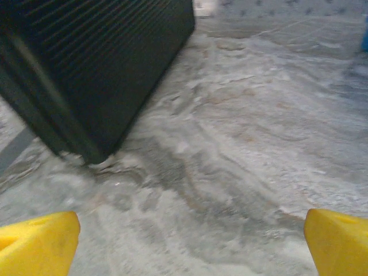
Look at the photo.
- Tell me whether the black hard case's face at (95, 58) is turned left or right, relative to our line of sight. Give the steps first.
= Normal (right, down, forward): x=0.93, y=0.17, z=-0.33
Result: Right.
